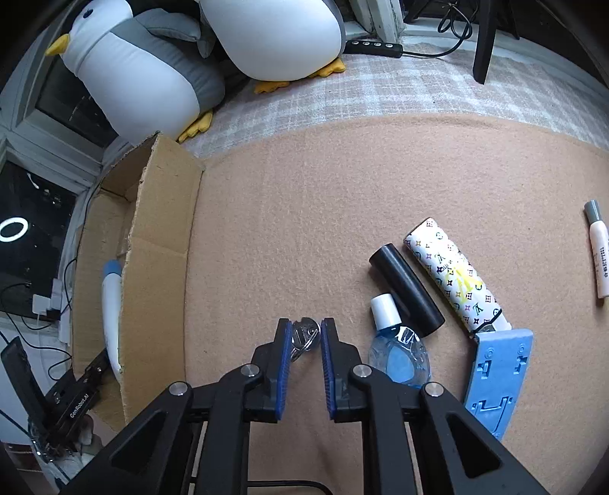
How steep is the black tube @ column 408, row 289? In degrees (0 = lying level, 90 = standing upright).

2°

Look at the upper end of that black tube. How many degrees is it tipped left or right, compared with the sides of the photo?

32° left

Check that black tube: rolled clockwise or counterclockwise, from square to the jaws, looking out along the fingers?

counterclockwise

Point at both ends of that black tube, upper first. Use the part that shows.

column 381, row 247 and column 433, row 331

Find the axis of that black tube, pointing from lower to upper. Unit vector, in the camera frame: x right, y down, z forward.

(-0.47, -0.79, 0.40)

